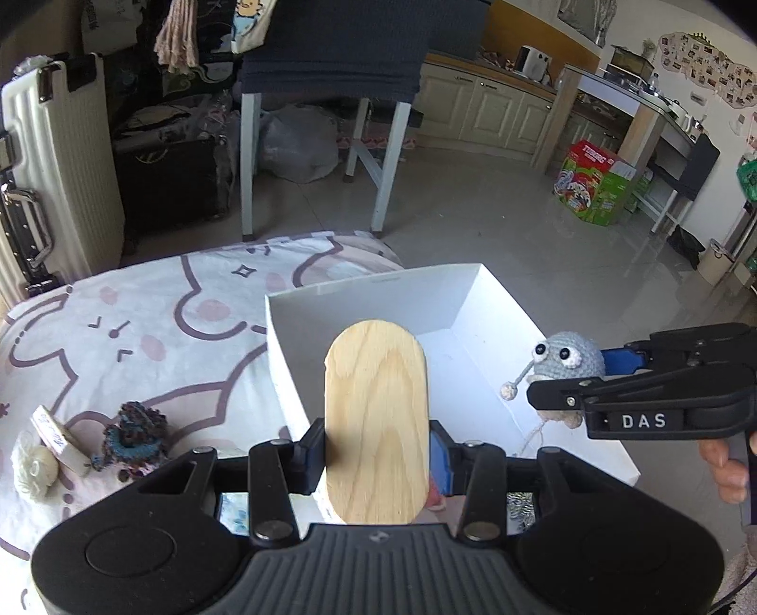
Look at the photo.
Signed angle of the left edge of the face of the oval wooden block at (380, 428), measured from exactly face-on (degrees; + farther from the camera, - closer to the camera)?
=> 0
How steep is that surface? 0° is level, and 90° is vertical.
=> 30 deg
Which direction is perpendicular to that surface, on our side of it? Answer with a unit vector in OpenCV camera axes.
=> x=-0.01, y=-0.30, z=-0.95
